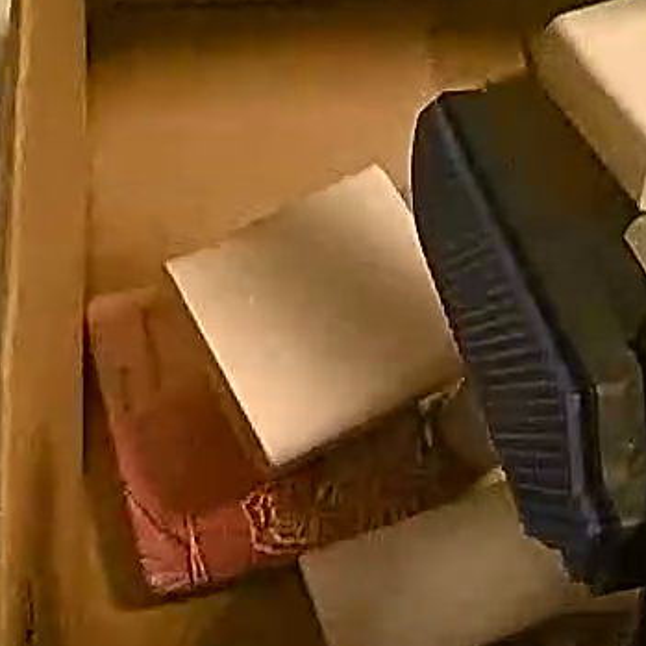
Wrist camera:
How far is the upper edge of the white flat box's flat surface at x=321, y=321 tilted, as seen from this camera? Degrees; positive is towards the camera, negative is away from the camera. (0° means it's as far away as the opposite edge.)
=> -17
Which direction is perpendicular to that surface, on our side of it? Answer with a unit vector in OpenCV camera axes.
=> x=0.04, y=-0.29, z=-0.96
